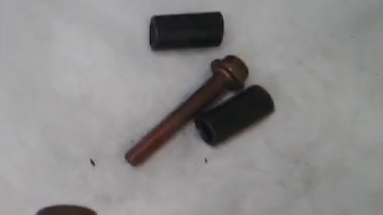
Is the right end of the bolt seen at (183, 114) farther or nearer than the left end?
Farther.
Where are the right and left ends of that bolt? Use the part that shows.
(243, 62) and (129, 162)
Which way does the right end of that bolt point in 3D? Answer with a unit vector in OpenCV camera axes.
x=0.69, y=-0.62, z=0.36
